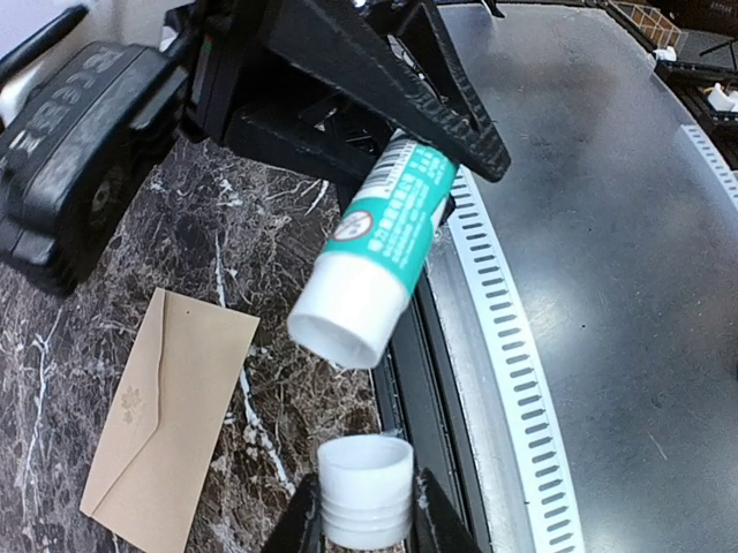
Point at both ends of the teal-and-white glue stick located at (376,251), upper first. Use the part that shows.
(426,143) and (326,359)

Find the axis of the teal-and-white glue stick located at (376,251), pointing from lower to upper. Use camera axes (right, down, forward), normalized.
[0.36, -0.79, 0.49]

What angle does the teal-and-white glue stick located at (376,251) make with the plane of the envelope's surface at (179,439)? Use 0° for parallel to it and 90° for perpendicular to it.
7°

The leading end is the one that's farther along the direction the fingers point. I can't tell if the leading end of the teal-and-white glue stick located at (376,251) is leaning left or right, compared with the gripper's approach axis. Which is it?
Right

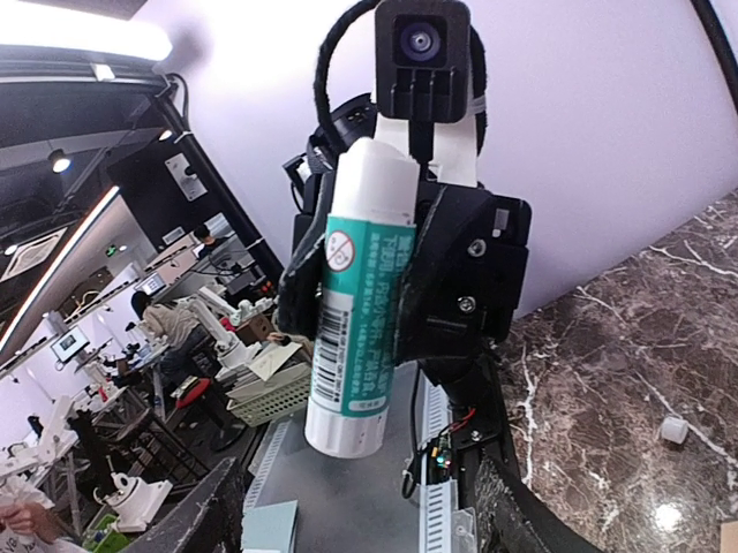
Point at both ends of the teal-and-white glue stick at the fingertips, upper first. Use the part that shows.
(377,139) and (343,458)

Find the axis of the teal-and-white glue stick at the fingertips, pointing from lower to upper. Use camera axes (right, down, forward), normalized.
[0.11, -0.99, -0.13]

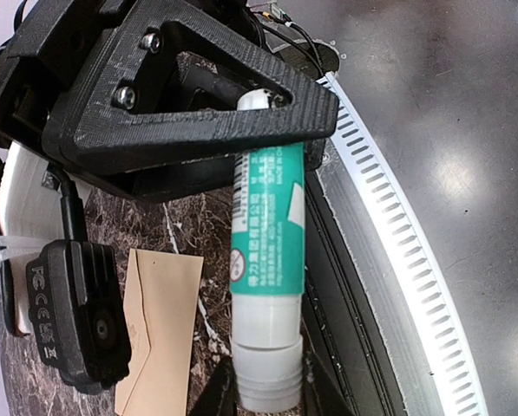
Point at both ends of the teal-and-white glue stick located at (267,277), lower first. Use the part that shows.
(264,412) and (268,143)

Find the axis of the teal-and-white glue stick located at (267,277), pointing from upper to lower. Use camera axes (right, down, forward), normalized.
[-0.02, 0.98, -0.19]

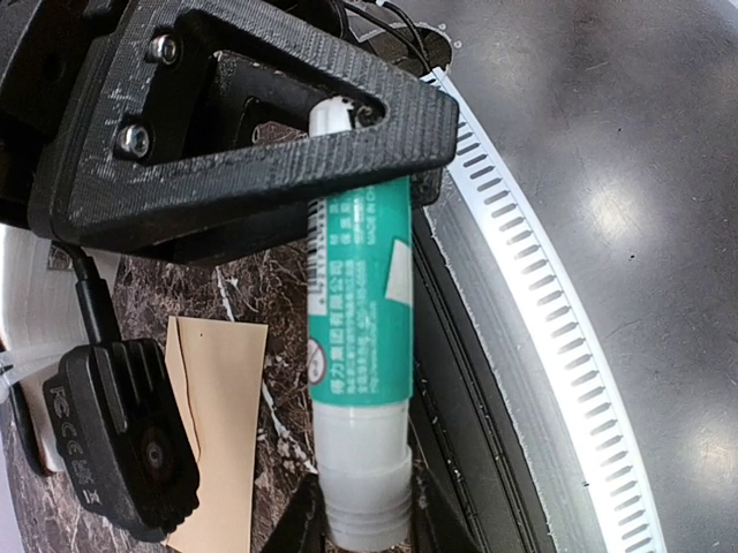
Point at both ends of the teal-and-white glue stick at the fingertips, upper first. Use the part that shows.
(359,178) and (366,550)

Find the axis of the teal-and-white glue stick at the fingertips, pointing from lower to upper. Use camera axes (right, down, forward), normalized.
[-0.02, -1.00, 0.01]

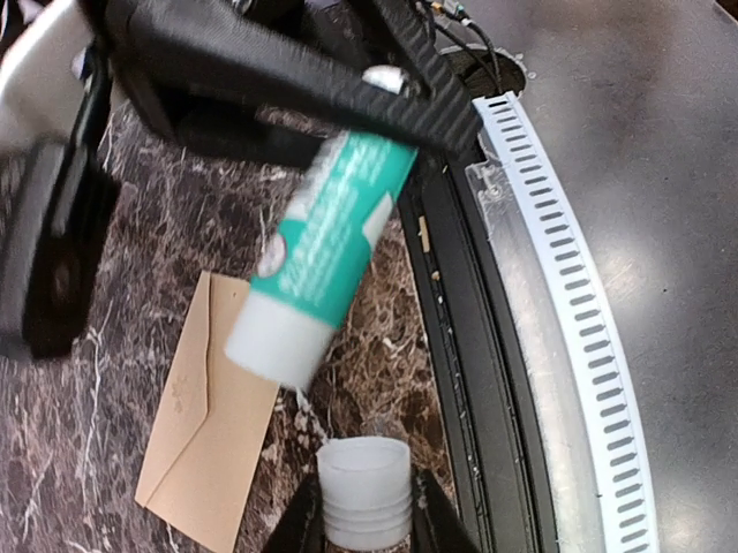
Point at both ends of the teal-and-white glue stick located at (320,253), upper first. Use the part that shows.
(381,130) and (263,377)

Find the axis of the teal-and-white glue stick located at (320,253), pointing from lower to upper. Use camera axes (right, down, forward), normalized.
[0.40, -0.90, 0.17]

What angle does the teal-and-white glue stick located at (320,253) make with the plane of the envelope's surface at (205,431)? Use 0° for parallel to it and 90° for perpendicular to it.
3°

